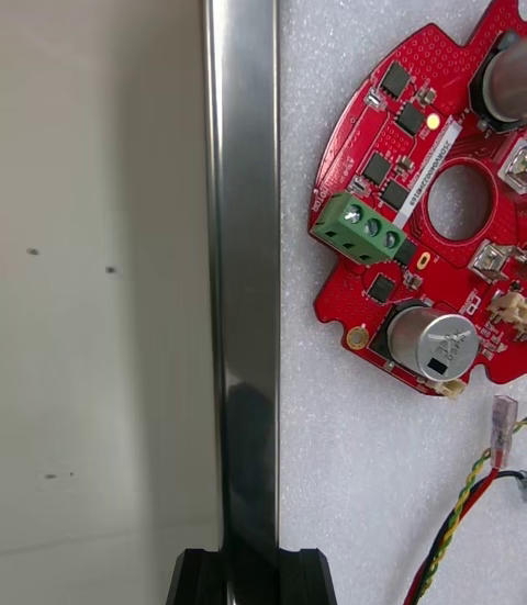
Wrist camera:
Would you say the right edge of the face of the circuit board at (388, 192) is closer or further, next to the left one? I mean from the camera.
further

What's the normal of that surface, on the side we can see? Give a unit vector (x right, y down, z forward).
(0.27, 0.16, -0.95)

